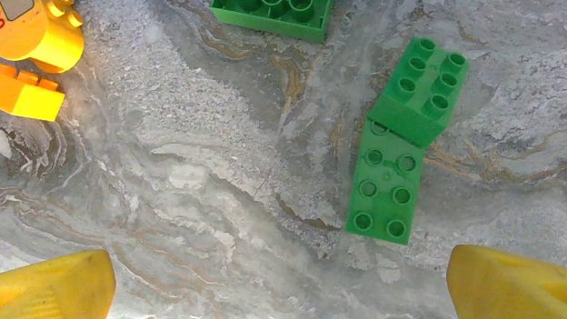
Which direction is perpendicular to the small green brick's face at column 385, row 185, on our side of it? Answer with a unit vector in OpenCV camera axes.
x=-0.16, y=0.00, z=-0.99

